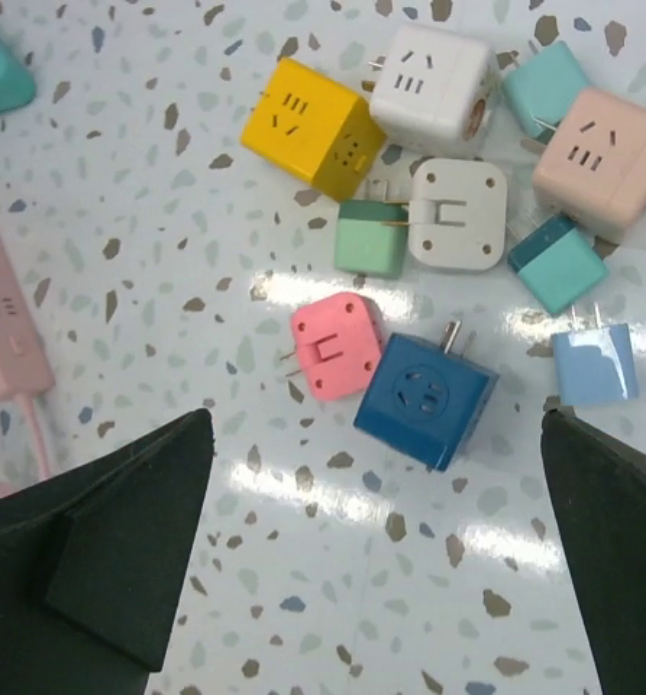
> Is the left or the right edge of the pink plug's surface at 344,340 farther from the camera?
left
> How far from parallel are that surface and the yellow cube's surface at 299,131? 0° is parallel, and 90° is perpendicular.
0°
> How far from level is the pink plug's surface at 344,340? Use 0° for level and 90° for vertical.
0°
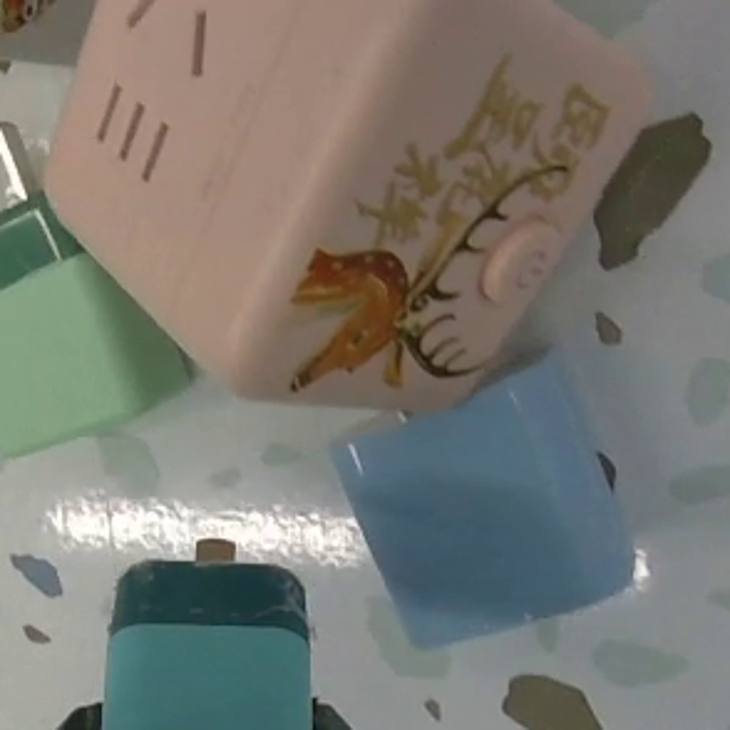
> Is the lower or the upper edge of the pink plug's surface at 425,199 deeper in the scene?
lower
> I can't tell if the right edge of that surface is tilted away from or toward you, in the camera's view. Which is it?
away
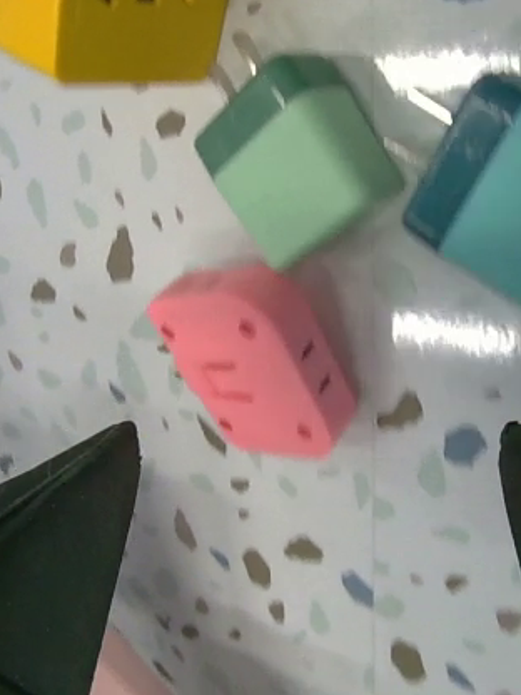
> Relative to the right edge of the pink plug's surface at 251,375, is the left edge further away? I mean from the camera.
yes
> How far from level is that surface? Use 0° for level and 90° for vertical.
16°
